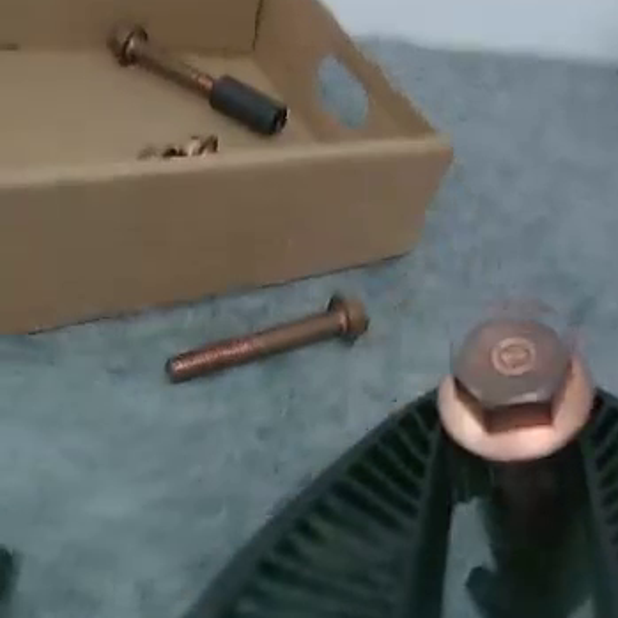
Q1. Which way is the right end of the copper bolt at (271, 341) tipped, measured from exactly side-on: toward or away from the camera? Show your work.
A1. Ends: right (366, 312); left (166, 372)
Axis, left to right (right, down, forward): (0.89, -0.26, 0.38)
Result: Away

